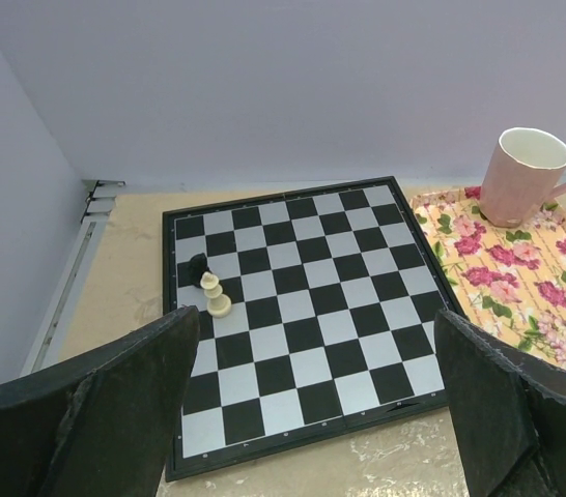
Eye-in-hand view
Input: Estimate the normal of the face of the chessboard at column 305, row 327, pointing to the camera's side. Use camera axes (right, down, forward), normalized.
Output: (-0.07, -0.62, -0.78)
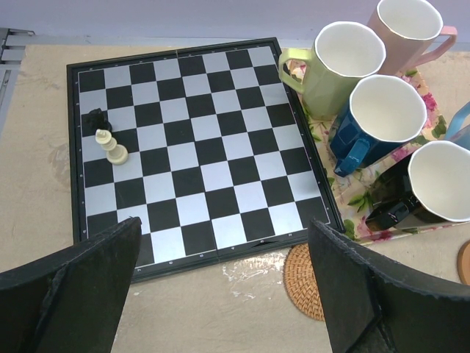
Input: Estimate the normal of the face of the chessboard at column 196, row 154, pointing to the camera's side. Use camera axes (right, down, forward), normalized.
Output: (0.05, -0.35, -0.93)
